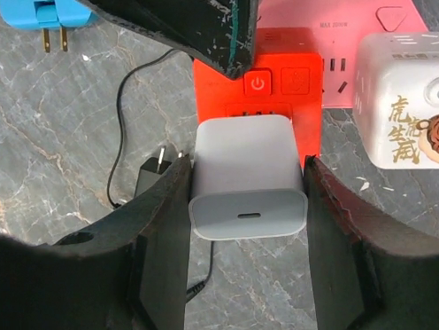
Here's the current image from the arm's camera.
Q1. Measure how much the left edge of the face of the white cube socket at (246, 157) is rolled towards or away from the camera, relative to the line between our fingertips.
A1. Away by 2°

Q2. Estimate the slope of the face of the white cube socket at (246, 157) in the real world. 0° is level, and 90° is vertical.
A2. 67°

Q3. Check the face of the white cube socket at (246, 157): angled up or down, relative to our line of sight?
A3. Up

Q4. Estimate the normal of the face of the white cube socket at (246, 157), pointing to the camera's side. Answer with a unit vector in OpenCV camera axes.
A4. [-0.10, -0.74, -0.67]

